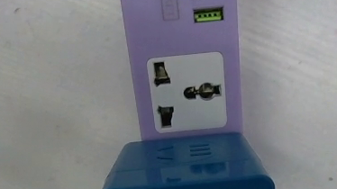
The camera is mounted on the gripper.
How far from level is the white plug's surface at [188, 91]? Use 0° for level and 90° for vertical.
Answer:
5 deg.
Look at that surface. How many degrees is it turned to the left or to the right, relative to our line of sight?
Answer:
1 deg to the left.
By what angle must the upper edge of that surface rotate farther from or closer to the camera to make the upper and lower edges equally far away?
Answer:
Turn it 4 deg farther from the camera.
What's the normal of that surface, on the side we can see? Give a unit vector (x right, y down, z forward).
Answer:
x=-0.06, y=0.08, z=-0.99
